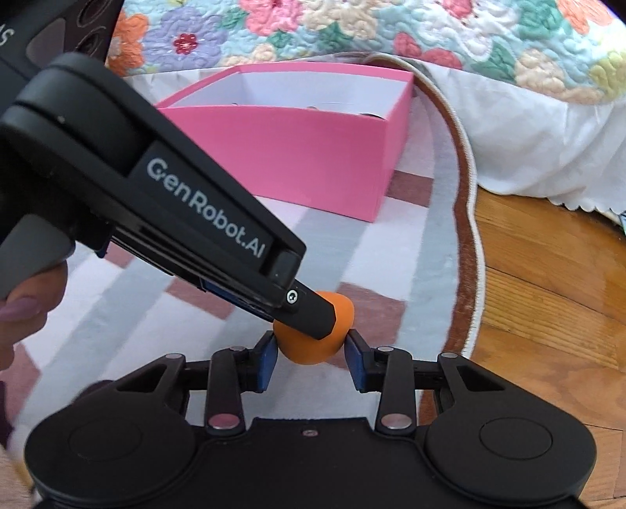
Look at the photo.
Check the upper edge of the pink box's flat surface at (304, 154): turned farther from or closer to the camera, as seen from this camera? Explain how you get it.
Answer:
Normal (right, down, forward): [-0.39, 0.71, -0.58]
Result: closer to the camera
